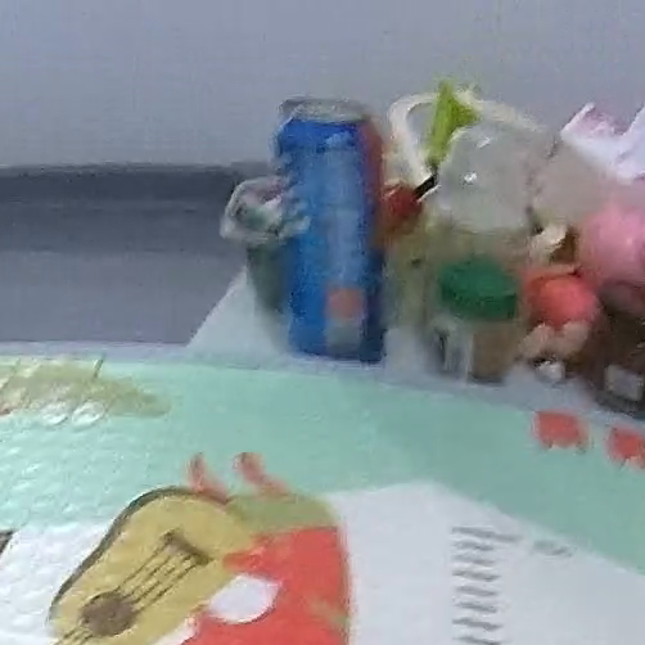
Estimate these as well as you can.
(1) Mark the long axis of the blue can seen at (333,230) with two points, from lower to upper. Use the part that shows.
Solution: (330,359) and (329,101)
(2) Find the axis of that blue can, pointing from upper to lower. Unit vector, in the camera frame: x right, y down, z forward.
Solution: x=-0.07, y=0.93, z=0.36
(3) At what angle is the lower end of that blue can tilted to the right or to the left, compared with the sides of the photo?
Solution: 0 deg
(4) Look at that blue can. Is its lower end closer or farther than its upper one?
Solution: farther
